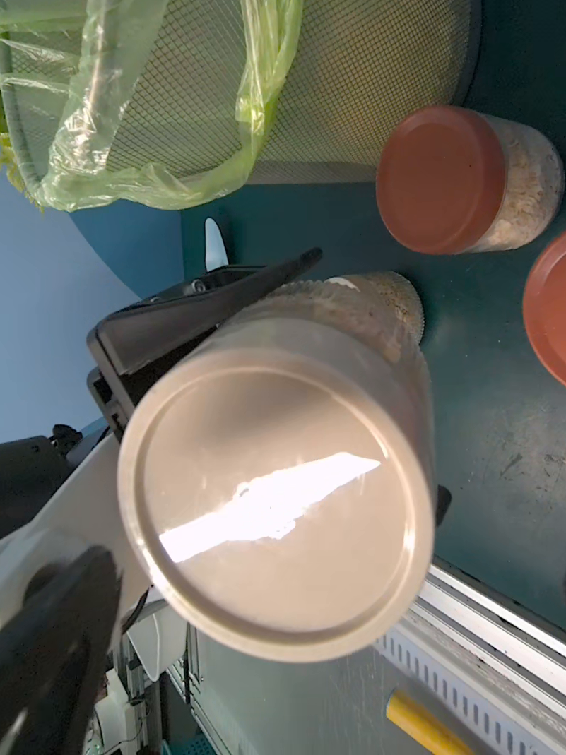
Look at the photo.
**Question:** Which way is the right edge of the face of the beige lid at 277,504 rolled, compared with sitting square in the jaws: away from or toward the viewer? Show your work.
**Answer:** Normal (right, down, forward): x=-0.32, y=0.31, z=-0.89
Line between the fingertips: x=0.99, y=0.02, z=-0.10
Result: toward

